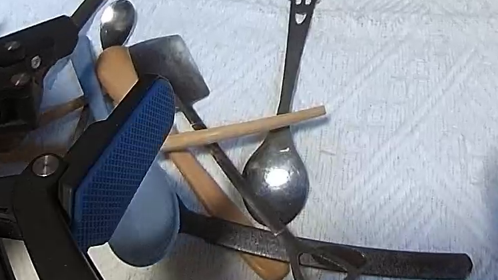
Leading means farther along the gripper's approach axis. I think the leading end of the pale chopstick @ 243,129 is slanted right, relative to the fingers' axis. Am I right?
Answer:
Yes
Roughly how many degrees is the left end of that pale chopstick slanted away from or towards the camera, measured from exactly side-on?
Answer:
6 deg away from the camera
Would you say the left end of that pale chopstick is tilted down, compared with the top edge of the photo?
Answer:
Yes
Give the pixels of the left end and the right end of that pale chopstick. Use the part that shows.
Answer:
159,145 and 326,109
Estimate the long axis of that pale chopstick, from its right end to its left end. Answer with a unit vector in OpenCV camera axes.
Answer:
[-0.97, 0.24, 0.10]
